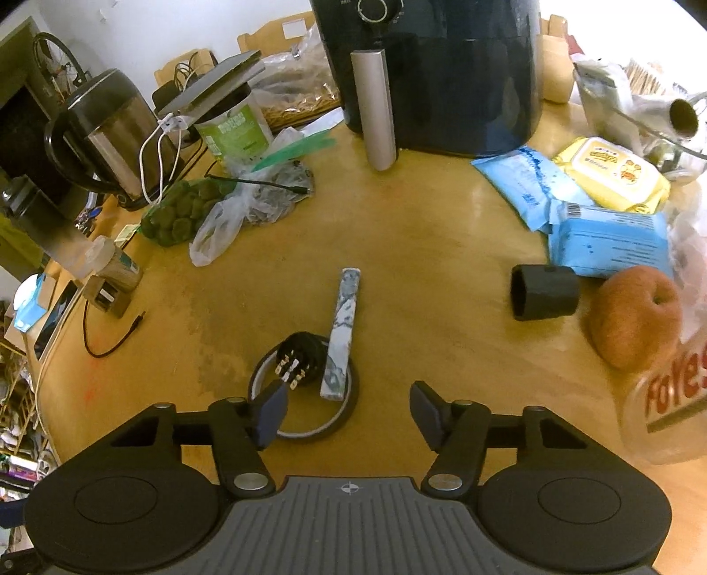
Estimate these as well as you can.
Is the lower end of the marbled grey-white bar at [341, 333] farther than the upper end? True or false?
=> false
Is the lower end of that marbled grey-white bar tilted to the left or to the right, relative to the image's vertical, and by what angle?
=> 9° left
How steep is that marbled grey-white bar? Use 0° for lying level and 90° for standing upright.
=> 7°
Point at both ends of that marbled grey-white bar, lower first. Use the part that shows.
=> [331, 400] and [352, 267]
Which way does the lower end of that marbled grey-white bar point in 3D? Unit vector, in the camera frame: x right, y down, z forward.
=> x=-0.11, y=0.76, z=-0.64
